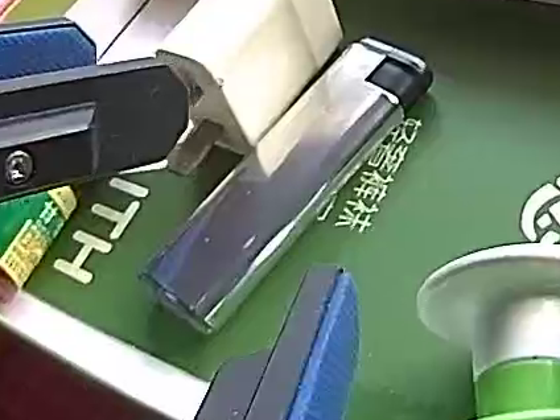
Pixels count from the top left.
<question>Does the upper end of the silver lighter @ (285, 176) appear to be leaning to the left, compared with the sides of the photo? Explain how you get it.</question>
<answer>Ends: upper (400, 40); lower (173, 314)
Result: no</answer>
